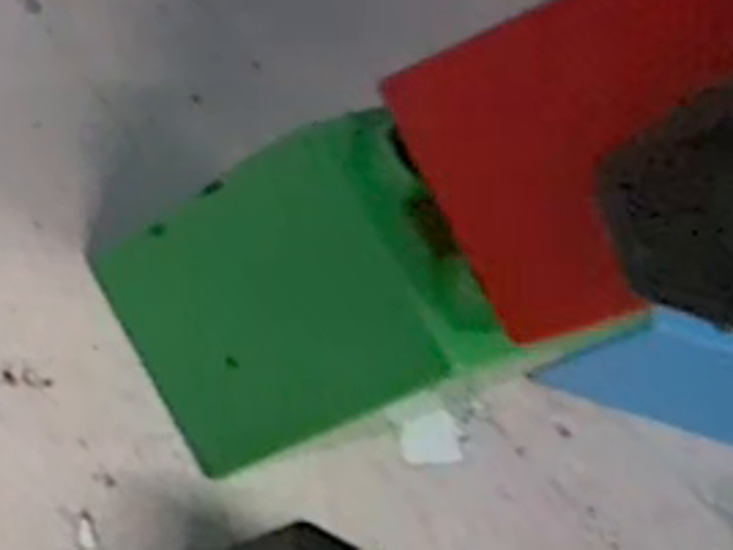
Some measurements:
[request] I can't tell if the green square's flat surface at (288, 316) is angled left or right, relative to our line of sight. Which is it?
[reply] Left
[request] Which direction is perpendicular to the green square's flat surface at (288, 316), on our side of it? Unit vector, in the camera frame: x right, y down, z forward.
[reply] x=-0.59, y=0.29, z=-0.76
